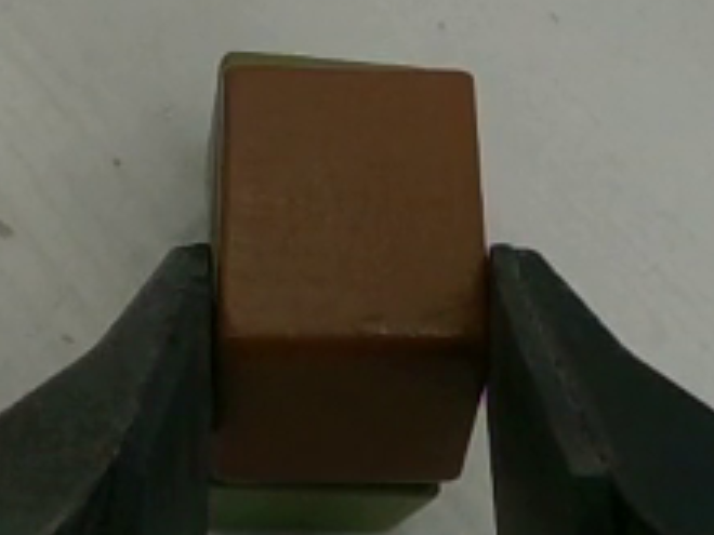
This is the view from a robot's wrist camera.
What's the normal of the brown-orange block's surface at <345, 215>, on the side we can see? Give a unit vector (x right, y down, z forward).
[0.16, -0.44, -0.89]
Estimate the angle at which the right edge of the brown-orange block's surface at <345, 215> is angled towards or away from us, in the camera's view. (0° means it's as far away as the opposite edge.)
Away by 10 degrees
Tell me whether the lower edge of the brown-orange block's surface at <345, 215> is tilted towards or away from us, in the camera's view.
Towards
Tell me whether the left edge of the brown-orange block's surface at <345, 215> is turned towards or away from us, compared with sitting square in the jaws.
Towards
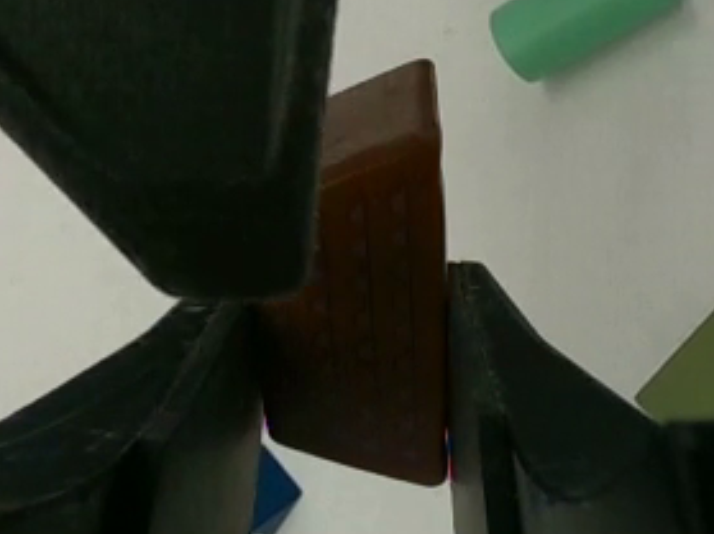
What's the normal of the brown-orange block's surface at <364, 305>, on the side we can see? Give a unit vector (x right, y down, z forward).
[-0.02, 0.45, -0.89]
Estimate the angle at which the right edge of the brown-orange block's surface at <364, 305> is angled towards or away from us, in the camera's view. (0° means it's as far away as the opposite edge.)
Towards by 1 degree
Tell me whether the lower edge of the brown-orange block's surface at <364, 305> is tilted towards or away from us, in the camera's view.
Away
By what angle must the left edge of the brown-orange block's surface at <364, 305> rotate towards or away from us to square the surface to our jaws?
0 degrees
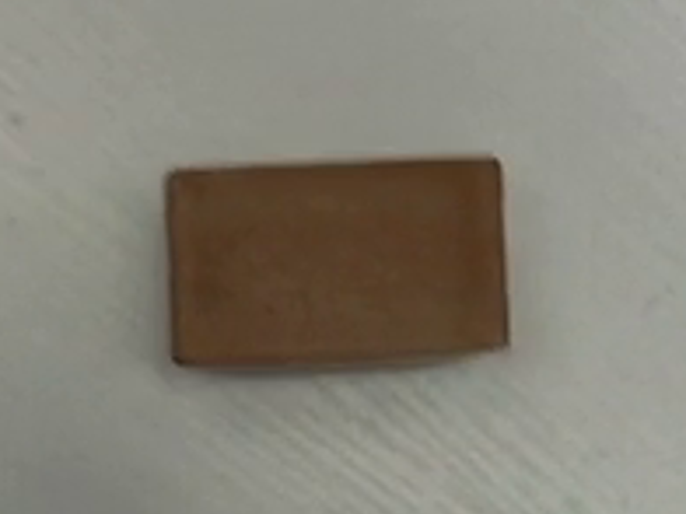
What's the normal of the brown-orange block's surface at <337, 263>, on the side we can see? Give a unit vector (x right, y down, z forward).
[0.05, -0.12, -0.99]
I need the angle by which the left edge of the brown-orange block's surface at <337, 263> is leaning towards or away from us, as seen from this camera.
Towards by 3 degrees
